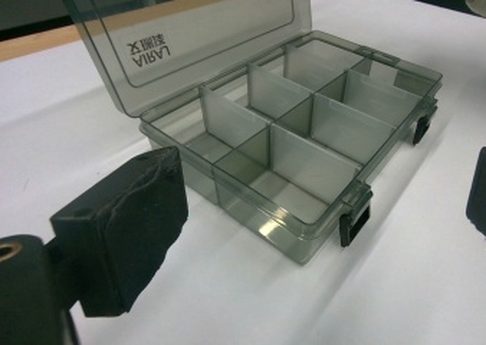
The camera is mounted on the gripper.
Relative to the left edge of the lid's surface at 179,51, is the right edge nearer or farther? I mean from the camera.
Farther.
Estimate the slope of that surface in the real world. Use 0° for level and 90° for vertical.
76°.
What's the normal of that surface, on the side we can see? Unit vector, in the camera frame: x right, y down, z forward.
[0.67, 0.29, -0.68]
